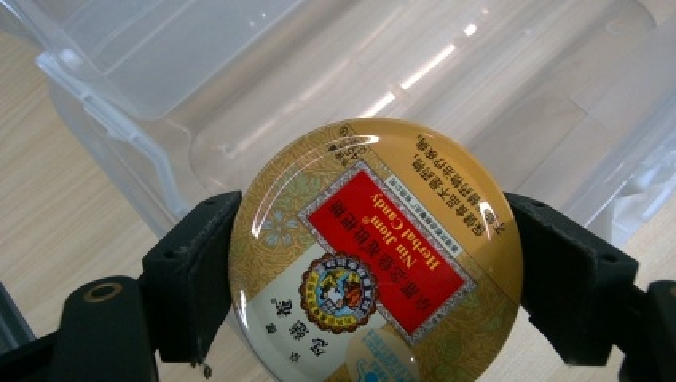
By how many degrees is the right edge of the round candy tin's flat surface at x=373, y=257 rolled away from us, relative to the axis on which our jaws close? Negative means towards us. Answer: 0
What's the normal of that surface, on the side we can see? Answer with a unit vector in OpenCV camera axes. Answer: [0.00, -0.11, -0.99]
